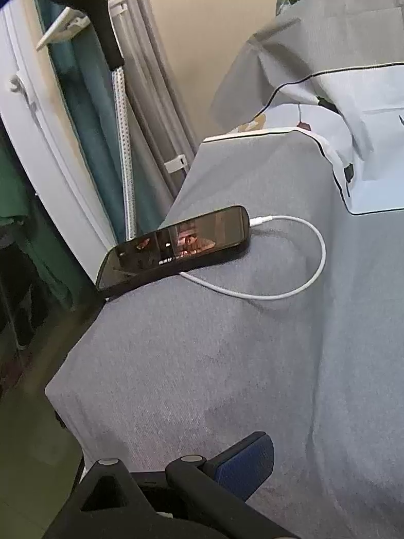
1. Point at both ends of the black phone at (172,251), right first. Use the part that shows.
(251,227) and (95,279)
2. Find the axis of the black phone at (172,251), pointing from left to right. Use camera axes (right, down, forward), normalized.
(0.94, -0.25, -0.22)
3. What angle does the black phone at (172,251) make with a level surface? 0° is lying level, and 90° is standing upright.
8°.
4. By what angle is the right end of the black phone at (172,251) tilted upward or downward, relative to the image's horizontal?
18° up.
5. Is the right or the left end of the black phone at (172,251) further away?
Left.
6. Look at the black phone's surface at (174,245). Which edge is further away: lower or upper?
Upper.
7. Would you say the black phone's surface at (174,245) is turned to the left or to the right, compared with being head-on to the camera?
Left.
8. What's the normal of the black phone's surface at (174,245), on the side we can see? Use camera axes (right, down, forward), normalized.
(-0.33, -0.74, -0.58)
